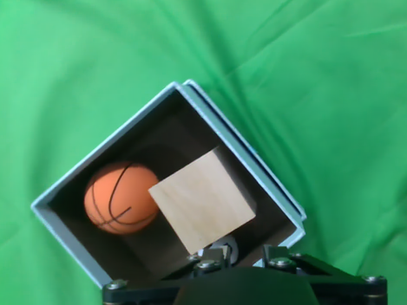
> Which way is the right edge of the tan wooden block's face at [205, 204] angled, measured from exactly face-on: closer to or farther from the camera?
closer to the camera
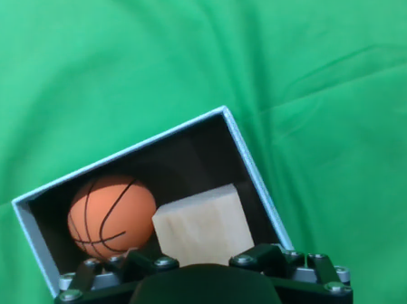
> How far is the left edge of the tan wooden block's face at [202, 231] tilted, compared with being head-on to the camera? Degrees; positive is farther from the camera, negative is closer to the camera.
1
